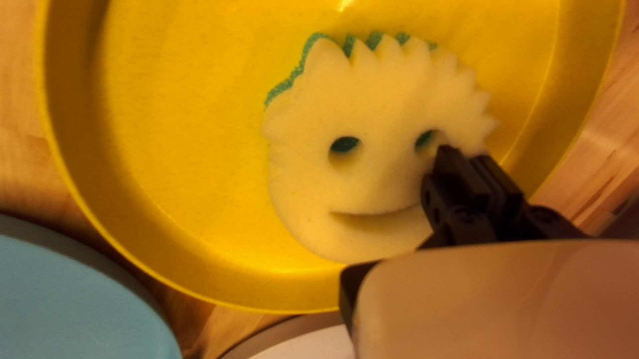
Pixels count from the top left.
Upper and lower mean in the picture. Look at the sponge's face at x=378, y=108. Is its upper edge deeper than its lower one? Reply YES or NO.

NO

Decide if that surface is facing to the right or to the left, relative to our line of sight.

to the right

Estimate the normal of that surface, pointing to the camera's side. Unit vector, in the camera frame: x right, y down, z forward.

[0.16, 0.46, -0.87]

